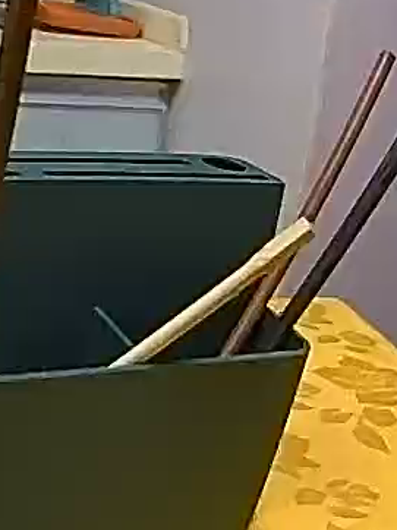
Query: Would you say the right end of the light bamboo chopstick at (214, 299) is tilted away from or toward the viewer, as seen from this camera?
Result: Toward.
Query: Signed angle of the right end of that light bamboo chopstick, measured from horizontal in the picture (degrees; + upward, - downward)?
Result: 37
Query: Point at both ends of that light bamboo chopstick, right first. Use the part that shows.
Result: (312, 224) and (114, 372)
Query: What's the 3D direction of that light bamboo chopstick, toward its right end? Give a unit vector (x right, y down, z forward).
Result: (0.79, -0.59, -0.15)
